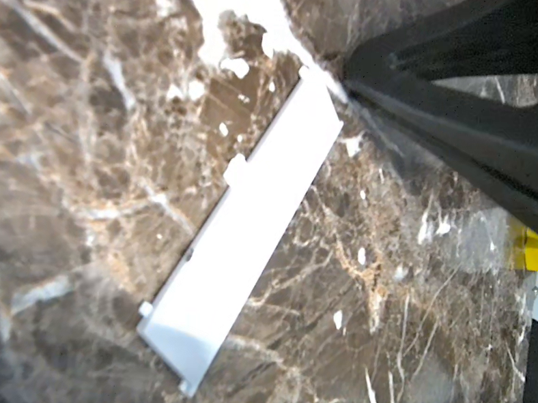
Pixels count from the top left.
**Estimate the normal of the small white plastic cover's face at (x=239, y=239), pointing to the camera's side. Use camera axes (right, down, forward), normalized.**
[0.78, -0.01, -0.62]

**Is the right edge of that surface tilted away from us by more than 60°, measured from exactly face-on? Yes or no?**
No.

